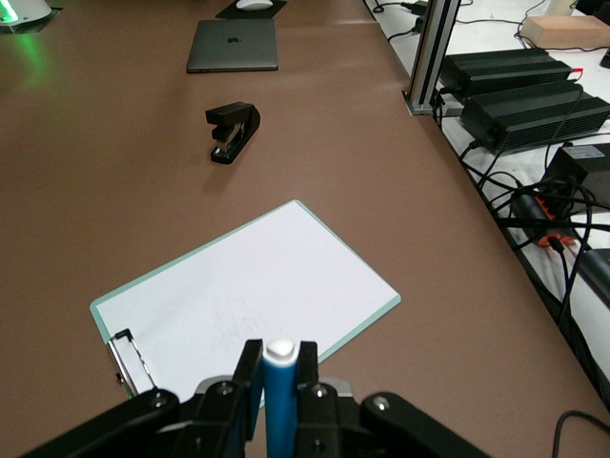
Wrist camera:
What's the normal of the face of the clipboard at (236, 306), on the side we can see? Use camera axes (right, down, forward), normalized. x=0.02, y=-0.68, z=-0.74
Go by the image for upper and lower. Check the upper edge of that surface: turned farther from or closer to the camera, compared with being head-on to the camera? Farther.
